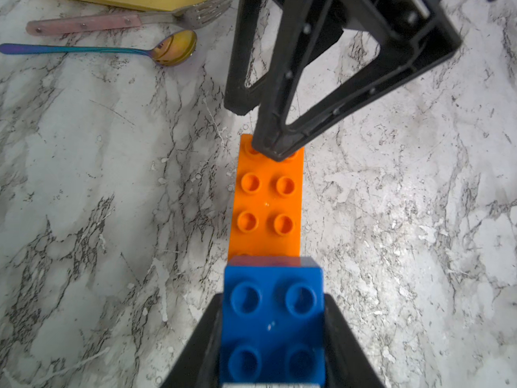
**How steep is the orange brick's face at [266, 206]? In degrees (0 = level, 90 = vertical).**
8 degrees

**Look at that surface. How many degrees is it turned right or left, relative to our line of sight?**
0 degrees

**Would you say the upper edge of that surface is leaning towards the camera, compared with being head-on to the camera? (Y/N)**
N

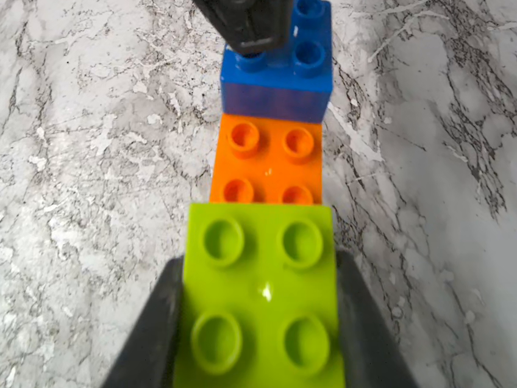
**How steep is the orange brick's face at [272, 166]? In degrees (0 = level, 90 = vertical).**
4 degrees

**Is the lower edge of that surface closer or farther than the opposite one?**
closer

